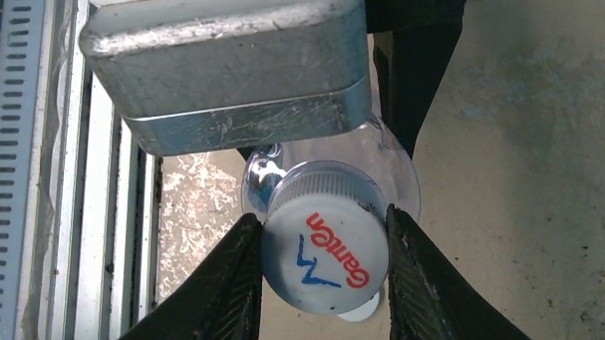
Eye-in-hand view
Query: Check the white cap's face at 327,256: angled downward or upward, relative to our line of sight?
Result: Down
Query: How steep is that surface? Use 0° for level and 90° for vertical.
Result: 21 degrees
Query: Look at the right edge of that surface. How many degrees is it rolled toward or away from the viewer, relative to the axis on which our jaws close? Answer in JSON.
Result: {"direction": "toward", "degrees": 3}
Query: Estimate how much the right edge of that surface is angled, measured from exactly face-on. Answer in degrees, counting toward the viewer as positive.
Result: 3
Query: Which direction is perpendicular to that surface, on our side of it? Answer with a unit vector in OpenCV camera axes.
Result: [-0.10, 0.41, -0.91]
